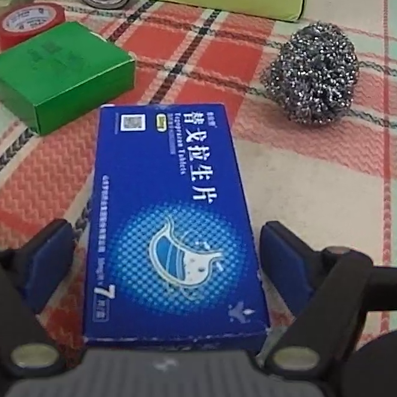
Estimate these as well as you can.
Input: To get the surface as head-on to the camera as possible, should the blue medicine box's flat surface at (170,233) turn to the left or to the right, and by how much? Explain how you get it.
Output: Normal (right, down, forward): [0.05, -0.64, -0.76]
Result: turn it 1 degree to the left
